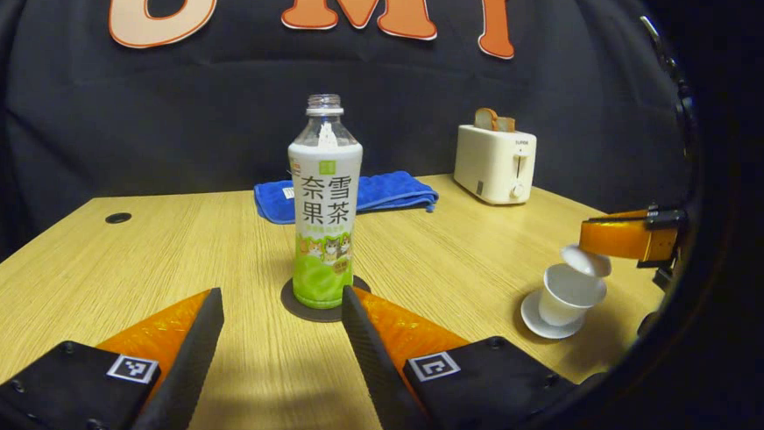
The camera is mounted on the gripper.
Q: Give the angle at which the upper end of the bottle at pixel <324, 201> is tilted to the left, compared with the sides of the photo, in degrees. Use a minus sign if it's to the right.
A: -1
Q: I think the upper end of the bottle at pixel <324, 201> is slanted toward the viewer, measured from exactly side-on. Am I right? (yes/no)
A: yes
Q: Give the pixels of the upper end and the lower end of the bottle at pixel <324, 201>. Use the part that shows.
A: <323, 94> and <319, 308>
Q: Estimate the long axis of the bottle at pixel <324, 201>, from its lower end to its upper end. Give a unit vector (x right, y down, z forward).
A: x=0.07, y=-0.93, z=-0.35
